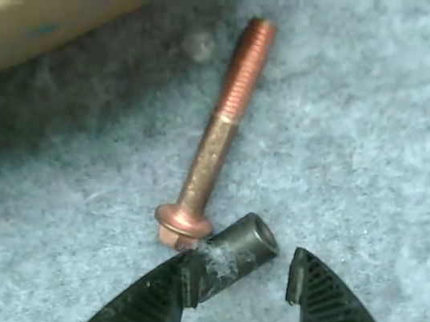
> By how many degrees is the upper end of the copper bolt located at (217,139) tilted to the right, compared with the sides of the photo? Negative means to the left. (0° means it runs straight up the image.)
22
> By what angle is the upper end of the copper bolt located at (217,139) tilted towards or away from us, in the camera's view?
towards us by 11°
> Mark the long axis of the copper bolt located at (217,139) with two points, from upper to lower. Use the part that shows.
(266,20) and (172,247)
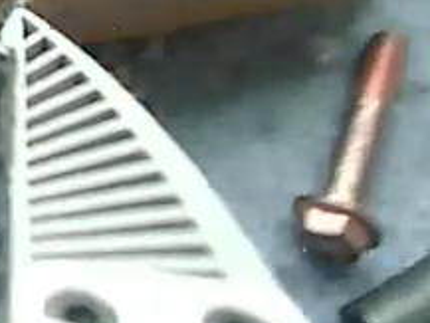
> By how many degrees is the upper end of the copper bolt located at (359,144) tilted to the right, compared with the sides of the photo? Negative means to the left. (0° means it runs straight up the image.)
16
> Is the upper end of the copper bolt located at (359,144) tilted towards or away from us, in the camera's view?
away from us
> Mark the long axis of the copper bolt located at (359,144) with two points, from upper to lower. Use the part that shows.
(390,32) and (327,258)
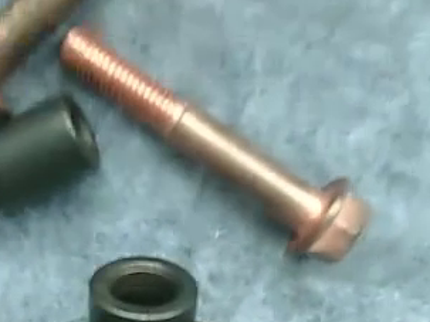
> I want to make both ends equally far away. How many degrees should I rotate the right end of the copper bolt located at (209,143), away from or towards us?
0°
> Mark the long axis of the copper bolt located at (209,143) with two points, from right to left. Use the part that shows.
(353,243) and (63,40)
